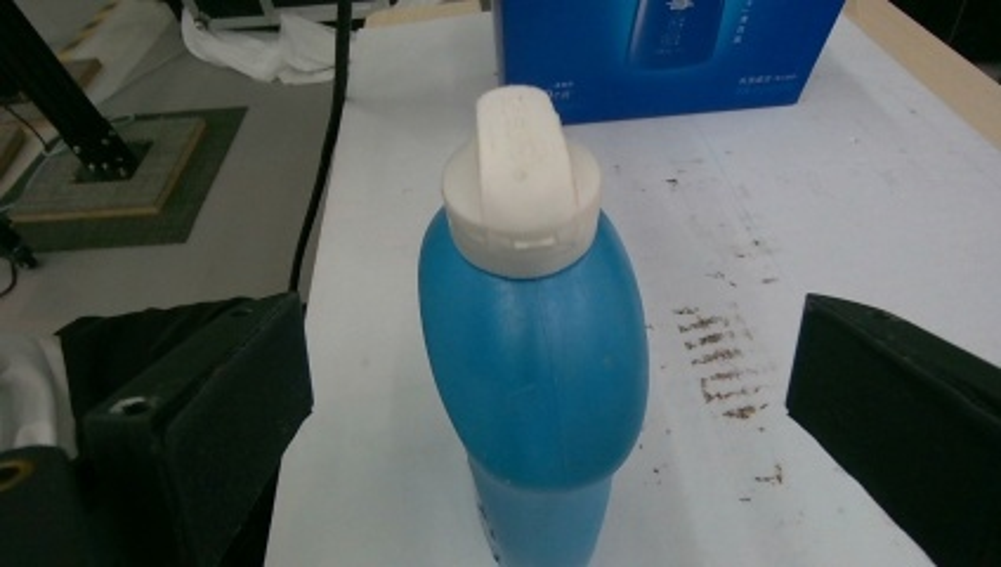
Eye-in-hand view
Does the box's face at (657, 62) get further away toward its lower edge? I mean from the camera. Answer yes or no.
Yes.

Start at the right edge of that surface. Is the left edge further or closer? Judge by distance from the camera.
Closer.

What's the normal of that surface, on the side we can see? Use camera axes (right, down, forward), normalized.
[0.08, 0.78, -0.62]

